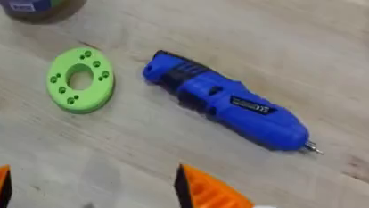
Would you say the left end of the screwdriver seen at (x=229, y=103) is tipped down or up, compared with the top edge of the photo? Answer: up
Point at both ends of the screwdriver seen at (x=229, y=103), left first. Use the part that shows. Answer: (x=149, y=60) and (x=321, y=153)
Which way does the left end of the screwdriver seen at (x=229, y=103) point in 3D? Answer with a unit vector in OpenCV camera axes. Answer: (-0.85, -0.51, 0.11)
